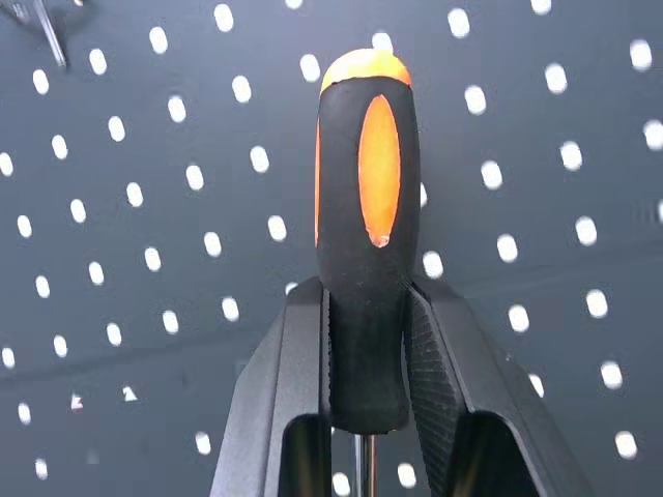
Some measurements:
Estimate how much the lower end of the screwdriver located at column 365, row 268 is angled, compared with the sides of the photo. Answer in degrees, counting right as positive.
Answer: 0
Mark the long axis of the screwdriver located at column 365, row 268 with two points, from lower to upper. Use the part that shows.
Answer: column 364, row 496 and column 366, row 49
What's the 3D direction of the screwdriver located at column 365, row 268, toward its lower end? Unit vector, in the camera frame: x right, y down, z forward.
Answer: x=0.00, y=1.00, z=0.05
